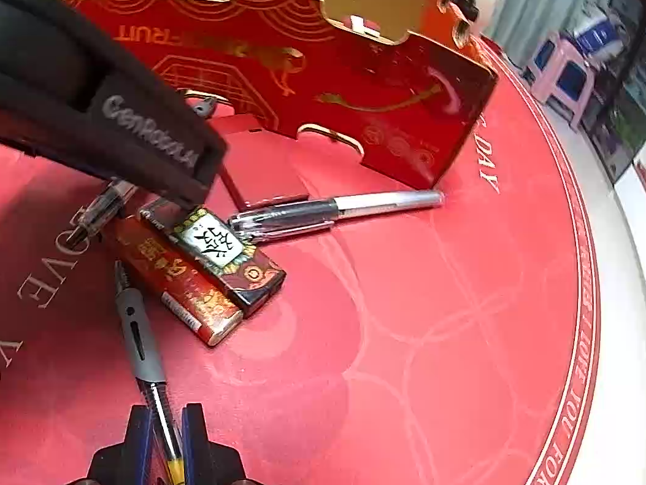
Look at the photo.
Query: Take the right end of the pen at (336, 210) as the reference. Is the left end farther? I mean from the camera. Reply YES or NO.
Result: NO
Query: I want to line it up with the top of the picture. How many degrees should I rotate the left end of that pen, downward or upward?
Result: turn it 10° upward
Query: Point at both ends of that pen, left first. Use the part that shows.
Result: (228, 231) and (443, 194)
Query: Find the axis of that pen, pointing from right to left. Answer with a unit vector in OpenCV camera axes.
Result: x=-0.85, y=0.19, z=-0.49
